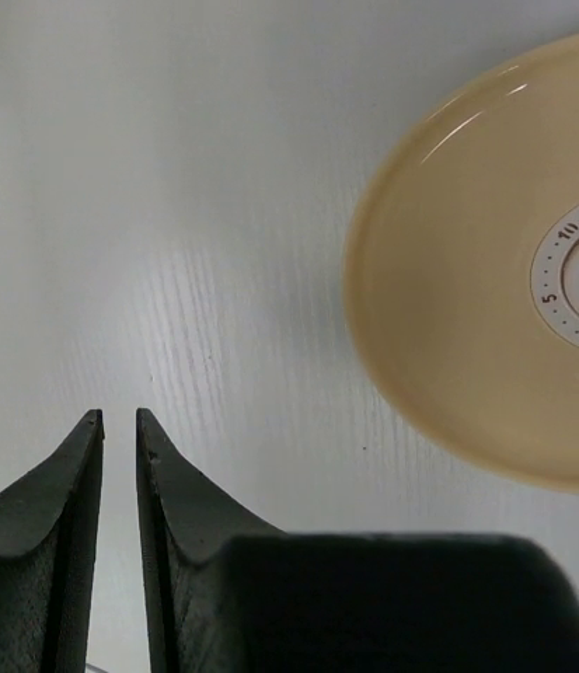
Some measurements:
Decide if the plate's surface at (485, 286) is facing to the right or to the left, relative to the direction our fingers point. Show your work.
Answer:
Normal (right, down, forward): x=-0.34, y=0.26, z=-0.90
Fingers: x=-0.18, y=-0.76, z=0.62
Result: To the left
